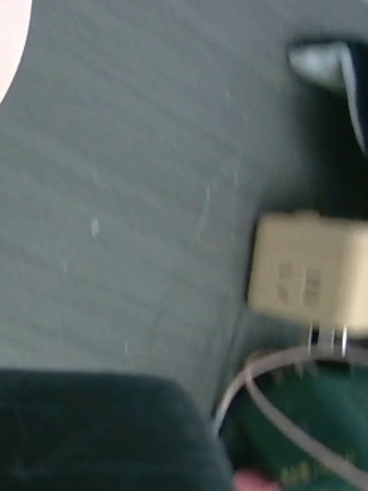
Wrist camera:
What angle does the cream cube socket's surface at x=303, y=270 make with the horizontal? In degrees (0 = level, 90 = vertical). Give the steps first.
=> Normal (right, down, forward): [-0.60, -0.01, -0.80]
Up: [0.79, 0.14, -0.59]
Result: 90 deg
